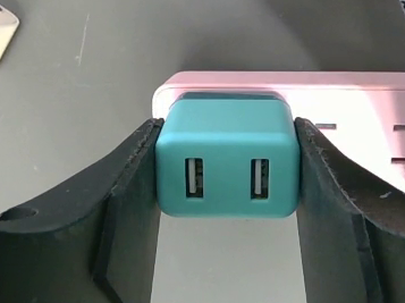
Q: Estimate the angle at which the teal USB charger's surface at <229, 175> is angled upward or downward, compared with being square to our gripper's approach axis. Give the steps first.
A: Normal (right, down, forward): (-0.09, 0.39, -0.92)
Fingers: (0.04, -0.86, 0.50)
Result: up by 37°
